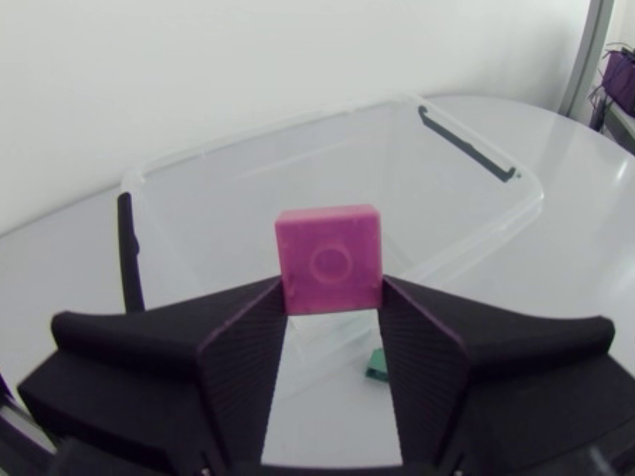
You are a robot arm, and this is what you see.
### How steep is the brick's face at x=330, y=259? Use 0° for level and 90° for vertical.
50°

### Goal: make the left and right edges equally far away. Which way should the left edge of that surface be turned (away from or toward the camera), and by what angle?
0°

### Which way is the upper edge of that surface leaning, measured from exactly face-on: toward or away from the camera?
Toward the camera

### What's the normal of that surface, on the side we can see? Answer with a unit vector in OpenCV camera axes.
[-0.04, 0.18, -0.98]

